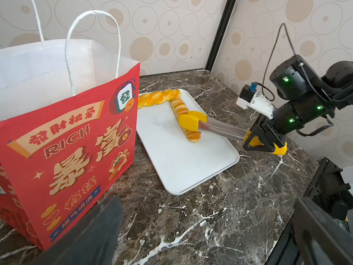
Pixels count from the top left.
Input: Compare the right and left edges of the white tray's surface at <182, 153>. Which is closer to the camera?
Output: left
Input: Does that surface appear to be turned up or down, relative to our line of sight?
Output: up
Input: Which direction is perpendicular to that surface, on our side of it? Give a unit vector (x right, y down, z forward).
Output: (0.21, -0.68, -0.70)
